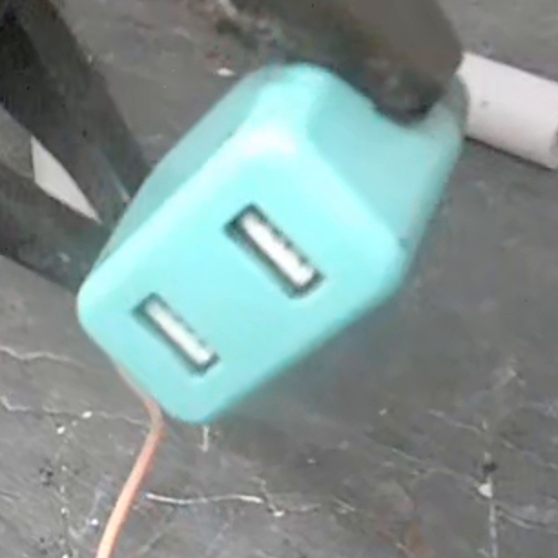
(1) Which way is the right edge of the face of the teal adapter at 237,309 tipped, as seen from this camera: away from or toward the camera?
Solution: toward
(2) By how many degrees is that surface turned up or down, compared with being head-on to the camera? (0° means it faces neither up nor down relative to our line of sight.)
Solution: 33 deg down
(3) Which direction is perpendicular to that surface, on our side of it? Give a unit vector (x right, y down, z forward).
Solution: [-0.26, 0.50, -0.83]
